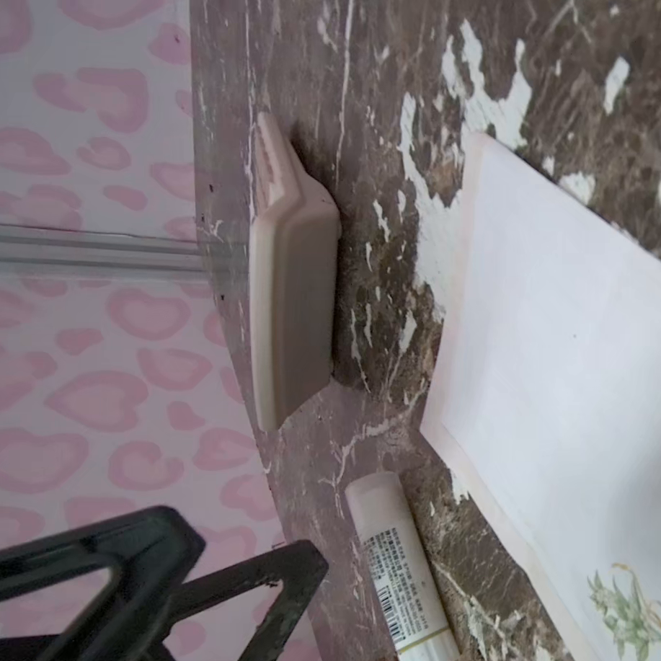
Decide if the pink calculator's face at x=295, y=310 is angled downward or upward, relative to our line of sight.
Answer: Downward.
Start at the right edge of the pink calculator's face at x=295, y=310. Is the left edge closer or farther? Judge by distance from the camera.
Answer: Closer.
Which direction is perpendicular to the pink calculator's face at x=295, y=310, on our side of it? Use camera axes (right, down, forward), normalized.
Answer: x=0.83, y=0.35, z=-0.43
